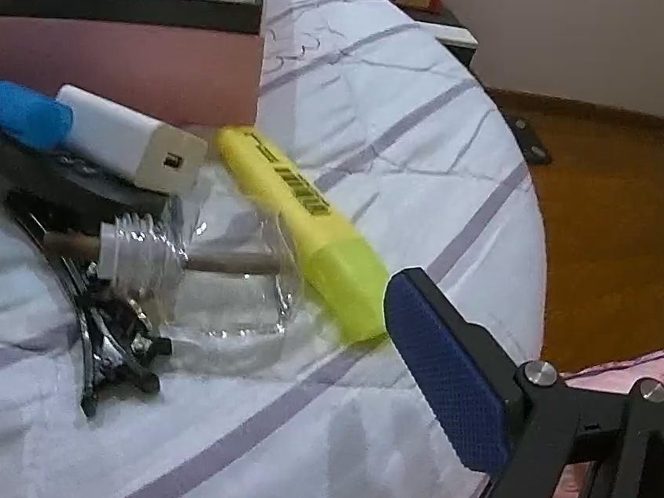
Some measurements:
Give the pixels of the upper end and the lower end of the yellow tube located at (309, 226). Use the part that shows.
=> (230, 121) and (384, 332)
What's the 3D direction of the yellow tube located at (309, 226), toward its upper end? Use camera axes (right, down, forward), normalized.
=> x=-0.54, y=-0.72, z=0.44
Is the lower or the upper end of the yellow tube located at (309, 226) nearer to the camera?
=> lower
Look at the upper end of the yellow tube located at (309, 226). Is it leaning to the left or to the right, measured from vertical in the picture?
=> left
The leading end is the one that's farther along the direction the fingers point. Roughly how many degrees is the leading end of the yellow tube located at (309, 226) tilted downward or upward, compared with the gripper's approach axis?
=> up by 23 deg
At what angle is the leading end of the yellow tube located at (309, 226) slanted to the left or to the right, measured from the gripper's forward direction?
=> left by 22 deg
